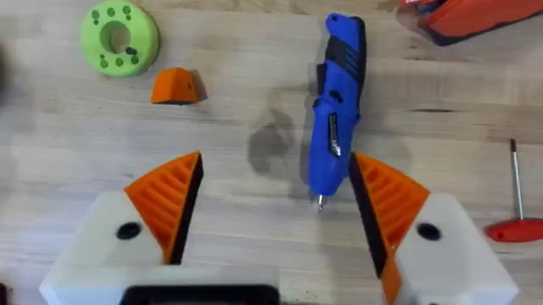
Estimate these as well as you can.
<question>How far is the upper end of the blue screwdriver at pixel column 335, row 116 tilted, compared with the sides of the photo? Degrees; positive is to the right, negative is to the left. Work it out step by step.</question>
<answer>Ends: upper column 351, row 14; lower column 320, row 209
Result: 9</answer>
